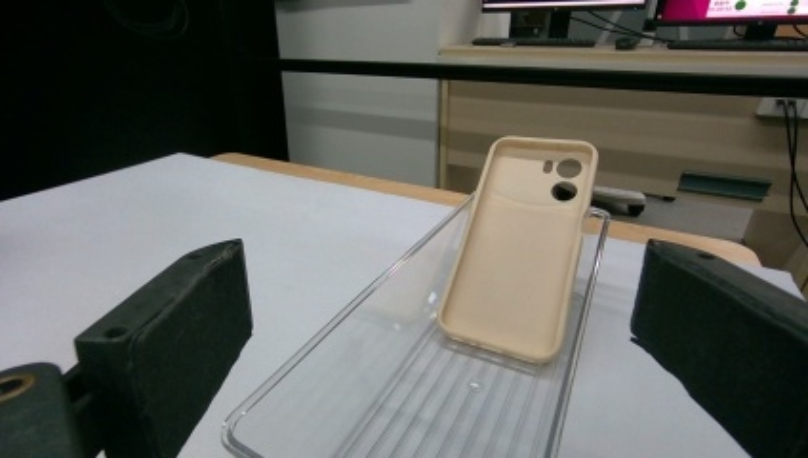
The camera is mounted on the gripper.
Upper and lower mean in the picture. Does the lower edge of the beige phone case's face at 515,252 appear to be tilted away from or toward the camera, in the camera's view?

Toward the camera

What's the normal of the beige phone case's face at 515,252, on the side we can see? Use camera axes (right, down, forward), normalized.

[-0.26, -0.51, -0.82]

